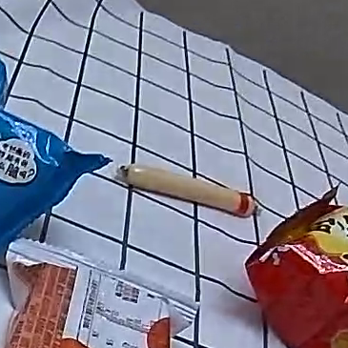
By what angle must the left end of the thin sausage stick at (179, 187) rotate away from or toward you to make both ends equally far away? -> turn it 28° away from me
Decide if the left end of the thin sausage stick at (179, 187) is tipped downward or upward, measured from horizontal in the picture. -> up
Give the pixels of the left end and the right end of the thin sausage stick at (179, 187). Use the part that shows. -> (101, 169) and (255, 207)
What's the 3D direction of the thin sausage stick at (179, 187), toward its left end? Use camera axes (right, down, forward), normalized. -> x=-0.87, y=-0.19, z=-0.46
